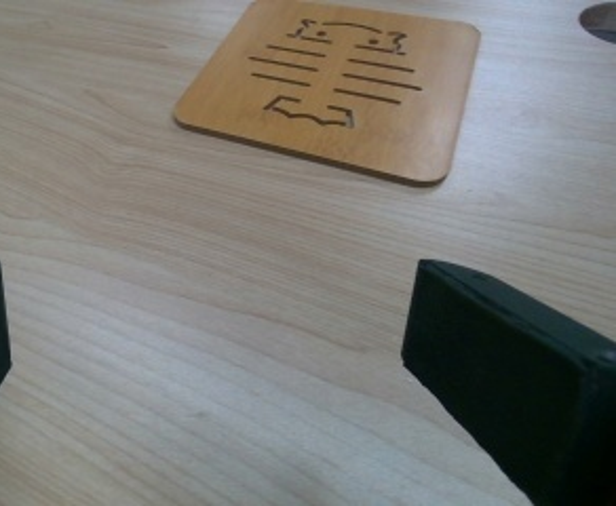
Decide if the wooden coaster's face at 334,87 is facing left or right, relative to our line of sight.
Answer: right
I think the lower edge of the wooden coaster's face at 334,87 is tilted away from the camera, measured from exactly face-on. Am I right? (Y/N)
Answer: N
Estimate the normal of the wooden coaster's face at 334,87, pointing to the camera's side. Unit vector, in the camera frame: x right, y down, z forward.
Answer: [0.13, -0.57, -0.81]
